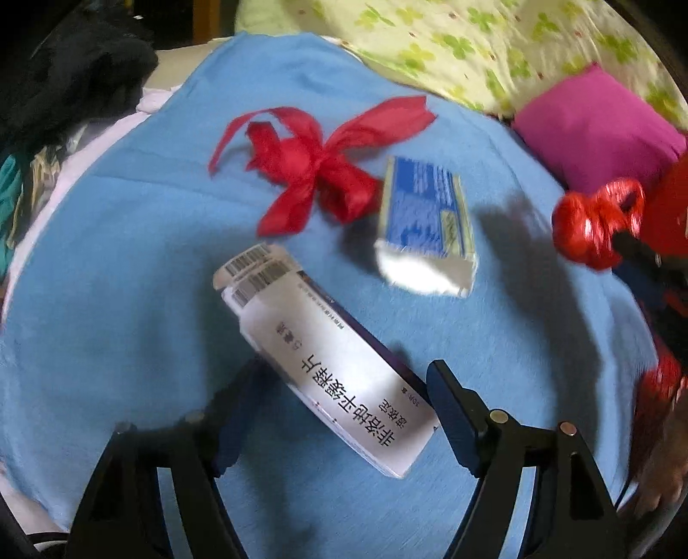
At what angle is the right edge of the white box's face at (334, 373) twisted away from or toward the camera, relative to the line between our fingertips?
away from the camera by 9°
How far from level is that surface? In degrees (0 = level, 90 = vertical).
7°
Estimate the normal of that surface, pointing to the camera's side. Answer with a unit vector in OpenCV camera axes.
[0.17, -0.42, -0.89]
